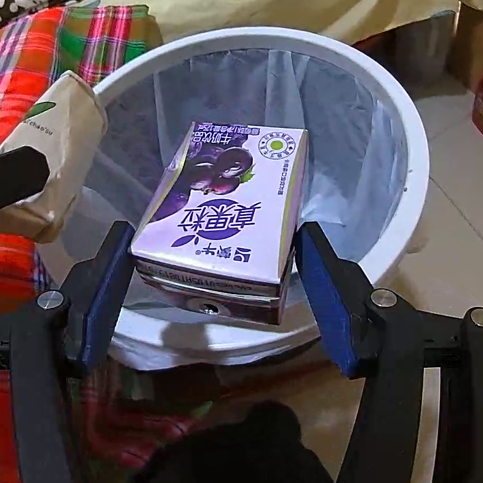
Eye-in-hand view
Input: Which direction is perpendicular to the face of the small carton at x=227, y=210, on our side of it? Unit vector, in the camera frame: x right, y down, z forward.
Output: [-0.07, -0.55, -0.83]
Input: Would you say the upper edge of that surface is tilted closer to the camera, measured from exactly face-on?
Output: No.
